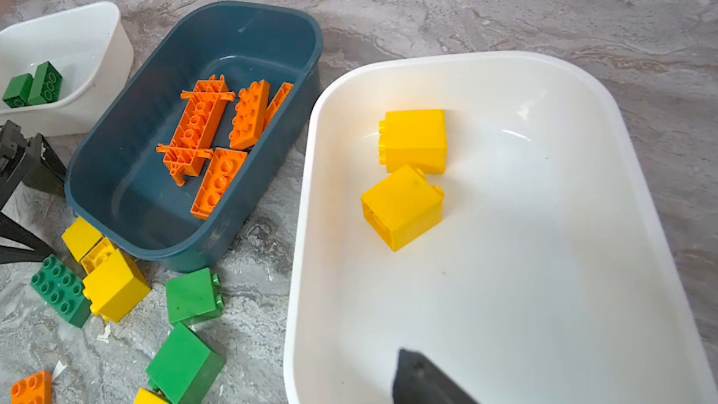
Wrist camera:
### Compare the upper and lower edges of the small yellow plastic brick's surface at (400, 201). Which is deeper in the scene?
The upper edge

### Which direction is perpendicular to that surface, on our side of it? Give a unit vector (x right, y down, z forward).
x=-0.07, y=-0.45, z=-0.89

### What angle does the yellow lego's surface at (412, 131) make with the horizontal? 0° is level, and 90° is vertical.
2 degrees

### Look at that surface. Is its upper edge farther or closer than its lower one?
Farther

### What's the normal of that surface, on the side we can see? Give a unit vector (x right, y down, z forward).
x=-0.10, y=-0.44, z=-0.89

